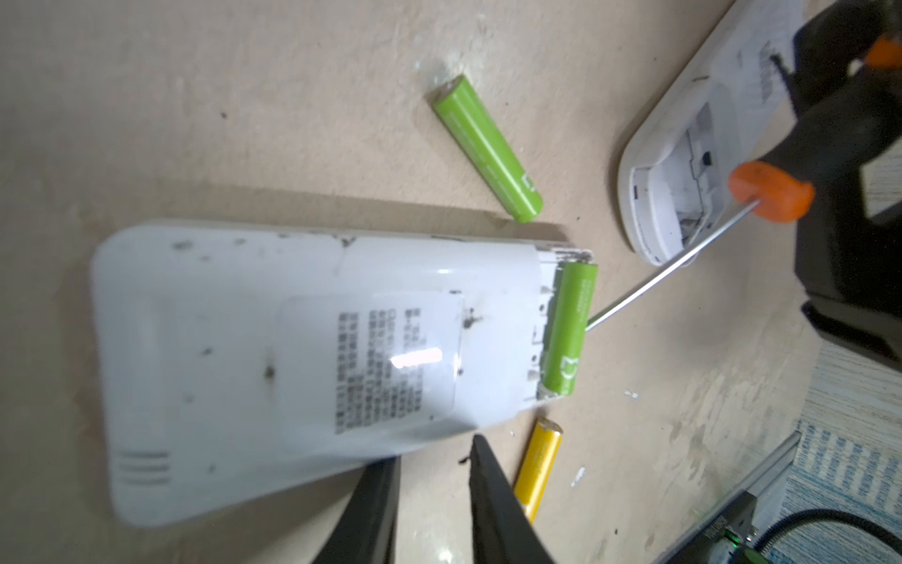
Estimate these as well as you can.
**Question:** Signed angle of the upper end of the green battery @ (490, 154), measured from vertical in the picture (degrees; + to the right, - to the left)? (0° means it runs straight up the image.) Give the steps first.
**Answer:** Ends: upper (443, 84); lower (534, 218)
Result: -34

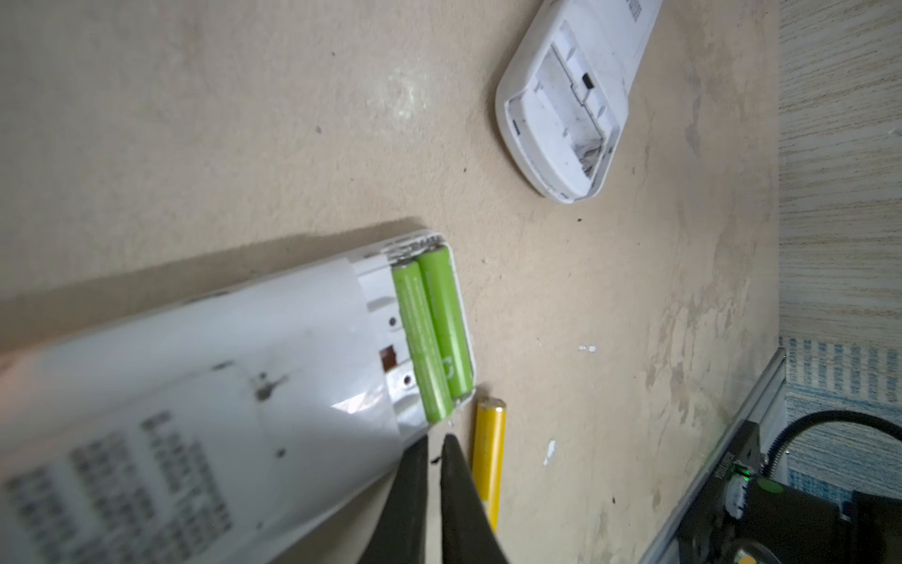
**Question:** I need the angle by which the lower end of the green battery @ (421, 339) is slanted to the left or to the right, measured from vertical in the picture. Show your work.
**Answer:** Ends: lower (441, 420); upper (403, 264)
Result: Right by 14 degrees

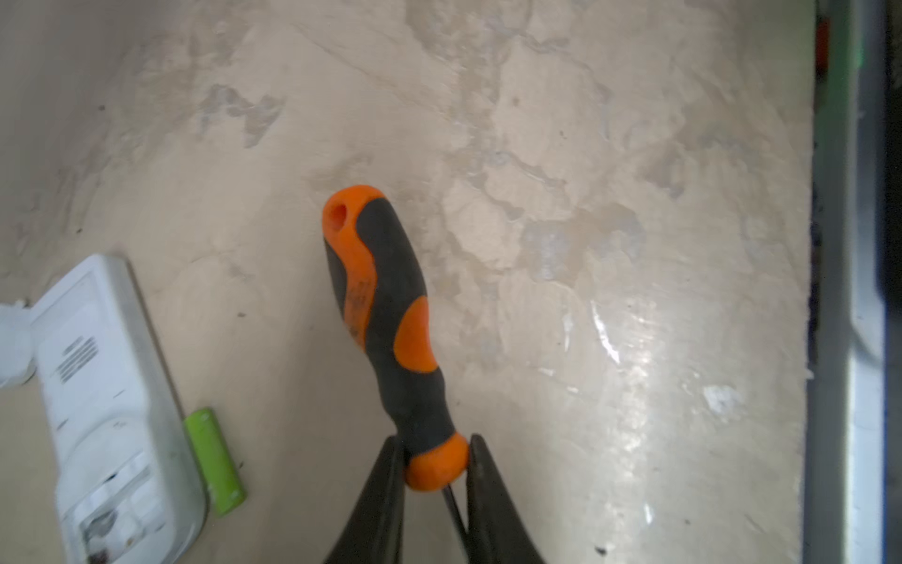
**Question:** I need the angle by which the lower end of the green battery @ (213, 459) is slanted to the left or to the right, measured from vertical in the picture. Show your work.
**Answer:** Ends: lower (231, 510); upper (196, 410)
Result: Right by 19 degrees

